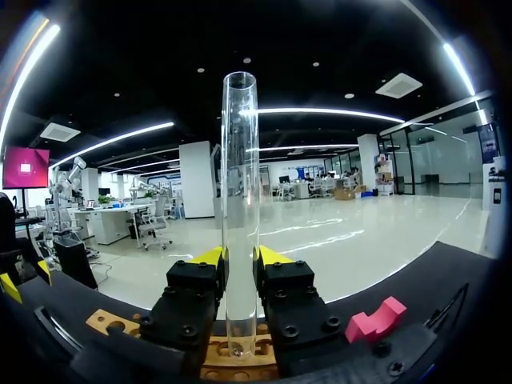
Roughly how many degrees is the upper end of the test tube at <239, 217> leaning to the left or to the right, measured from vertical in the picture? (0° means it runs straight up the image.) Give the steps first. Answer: Ends: upper <241, 72>; lower <240, 359>
Result: 0 deg.
